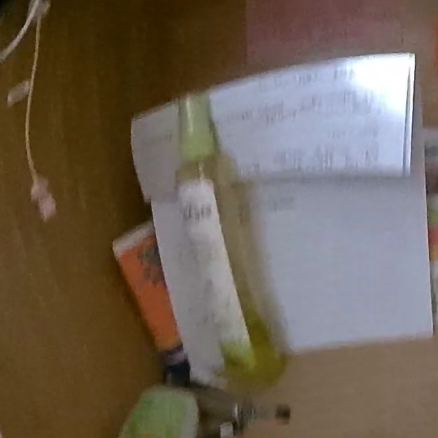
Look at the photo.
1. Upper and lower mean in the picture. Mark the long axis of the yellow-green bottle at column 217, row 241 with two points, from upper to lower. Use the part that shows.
column 194, row 93 and column 259, row 387
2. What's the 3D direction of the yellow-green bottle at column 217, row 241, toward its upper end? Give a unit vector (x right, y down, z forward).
(-0.25, -0.96, -0.11)
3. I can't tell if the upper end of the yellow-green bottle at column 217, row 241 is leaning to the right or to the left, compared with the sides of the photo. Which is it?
To the left
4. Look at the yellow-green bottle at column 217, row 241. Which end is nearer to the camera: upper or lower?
The upper end
